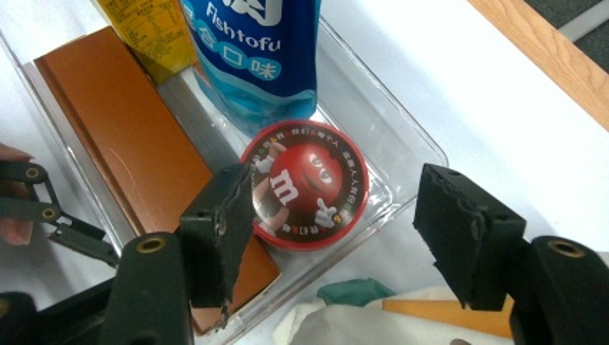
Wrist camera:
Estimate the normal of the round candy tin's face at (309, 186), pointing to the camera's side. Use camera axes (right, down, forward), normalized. [0.03, -0.22, -0.98]
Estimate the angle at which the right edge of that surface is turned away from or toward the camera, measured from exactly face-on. 3° away
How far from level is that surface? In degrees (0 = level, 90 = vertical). 5°
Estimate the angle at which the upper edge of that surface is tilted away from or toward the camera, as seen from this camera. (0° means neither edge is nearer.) 10° away
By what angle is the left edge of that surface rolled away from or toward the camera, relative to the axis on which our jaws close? 1° toward
